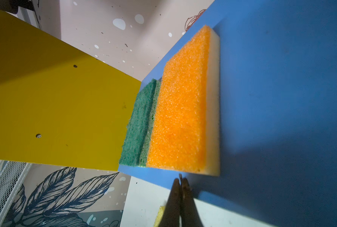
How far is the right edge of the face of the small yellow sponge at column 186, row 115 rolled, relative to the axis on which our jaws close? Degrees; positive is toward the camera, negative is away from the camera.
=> 51
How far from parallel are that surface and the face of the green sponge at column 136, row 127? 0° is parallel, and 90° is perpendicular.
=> 1 degree
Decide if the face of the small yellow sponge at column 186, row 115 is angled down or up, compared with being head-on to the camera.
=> up
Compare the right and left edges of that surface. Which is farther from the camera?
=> the left edge
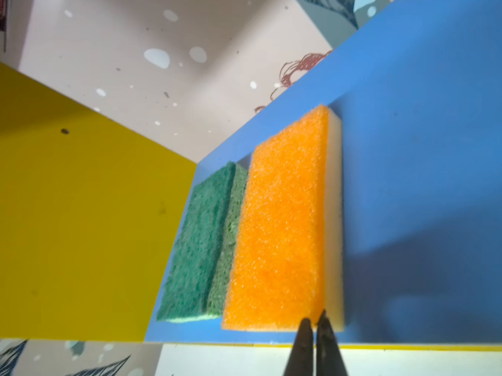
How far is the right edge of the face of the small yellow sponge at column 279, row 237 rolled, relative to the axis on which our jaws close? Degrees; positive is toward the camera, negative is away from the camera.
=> 41
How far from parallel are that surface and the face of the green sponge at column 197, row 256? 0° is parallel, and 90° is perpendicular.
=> 1 degree
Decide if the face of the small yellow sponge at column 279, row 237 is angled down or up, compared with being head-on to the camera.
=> up
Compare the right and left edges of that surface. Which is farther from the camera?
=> the left edge
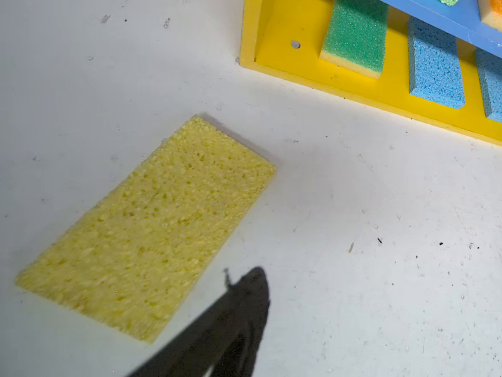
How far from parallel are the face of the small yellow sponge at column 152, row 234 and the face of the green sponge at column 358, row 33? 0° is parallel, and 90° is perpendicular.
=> 1 degree
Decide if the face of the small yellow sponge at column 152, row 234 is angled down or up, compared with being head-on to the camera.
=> up
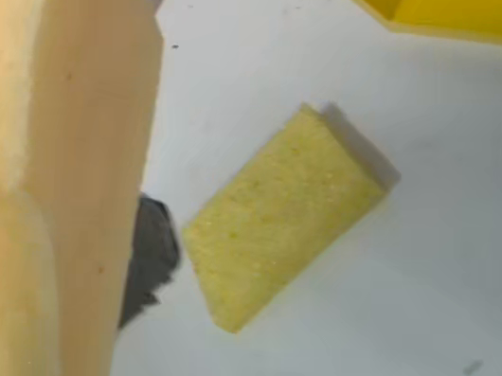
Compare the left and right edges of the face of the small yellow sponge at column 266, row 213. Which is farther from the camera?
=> the left edge
